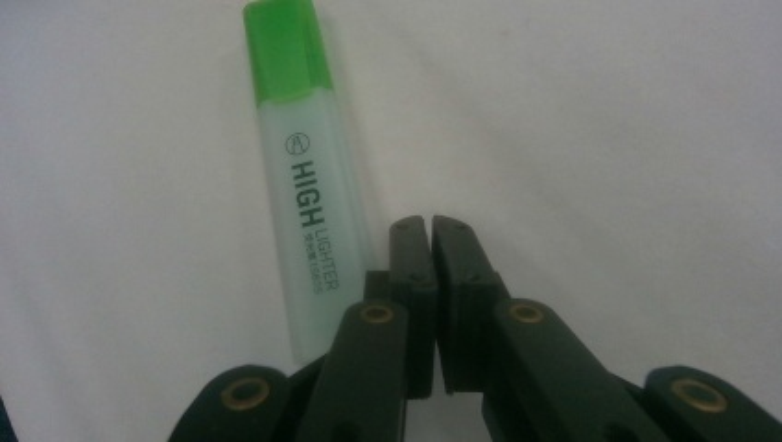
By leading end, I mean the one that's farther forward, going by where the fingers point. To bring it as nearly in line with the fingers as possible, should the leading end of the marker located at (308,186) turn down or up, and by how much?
Turn it down by 64°

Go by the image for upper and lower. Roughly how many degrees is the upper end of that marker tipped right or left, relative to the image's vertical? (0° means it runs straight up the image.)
Left by 9°

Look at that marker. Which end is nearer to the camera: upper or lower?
The lower end

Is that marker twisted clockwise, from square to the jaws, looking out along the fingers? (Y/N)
N

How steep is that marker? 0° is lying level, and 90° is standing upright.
7°

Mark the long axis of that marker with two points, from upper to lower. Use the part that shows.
(277,0) and (336,355)

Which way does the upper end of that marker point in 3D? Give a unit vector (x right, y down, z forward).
x=-0.19, y=-0.97, z=0.16

